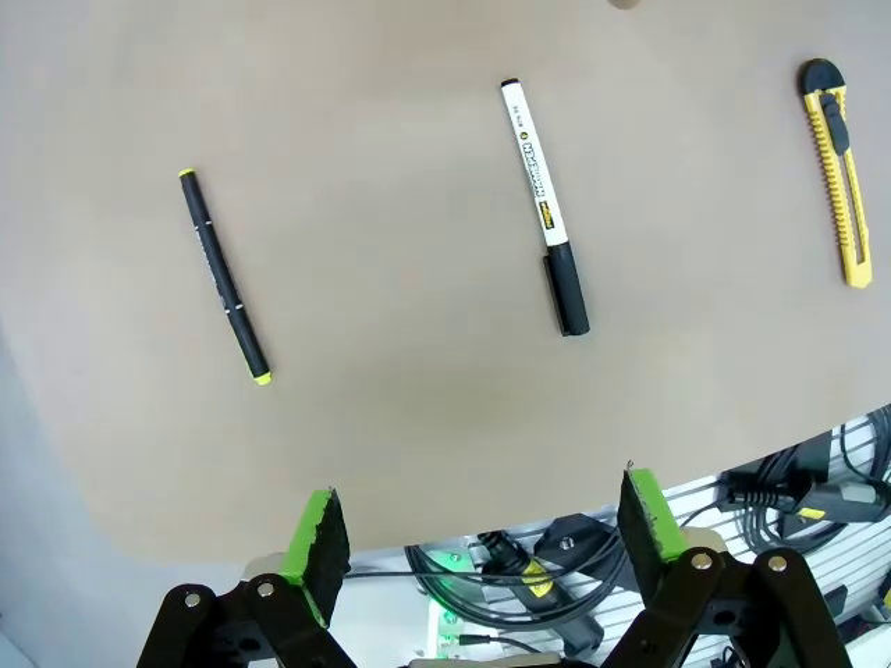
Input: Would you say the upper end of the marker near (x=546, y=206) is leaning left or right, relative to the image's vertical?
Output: Left
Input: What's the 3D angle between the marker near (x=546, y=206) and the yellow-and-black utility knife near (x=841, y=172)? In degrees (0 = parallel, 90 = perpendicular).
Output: 6°
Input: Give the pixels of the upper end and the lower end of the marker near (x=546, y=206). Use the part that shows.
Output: (x=509, y=79) and (x=578, y=335)
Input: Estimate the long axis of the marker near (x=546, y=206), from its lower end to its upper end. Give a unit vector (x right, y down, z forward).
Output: x=-0.28, y=-0.94, z=-0.21
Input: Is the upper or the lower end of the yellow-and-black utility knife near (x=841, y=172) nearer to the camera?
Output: The upper end
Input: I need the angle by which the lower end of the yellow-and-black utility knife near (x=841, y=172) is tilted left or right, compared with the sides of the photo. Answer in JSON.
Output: {"direction": "right", "degrees": 12}
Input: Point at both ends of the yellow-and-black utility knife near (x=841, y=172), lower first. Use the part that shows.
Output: (x=858, y=287) and (x=811, y=60)
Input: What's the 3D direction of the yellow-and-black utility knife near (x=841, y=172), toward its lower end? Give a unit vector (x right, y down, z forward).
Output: x=0.36, y=0.89, z=0.27
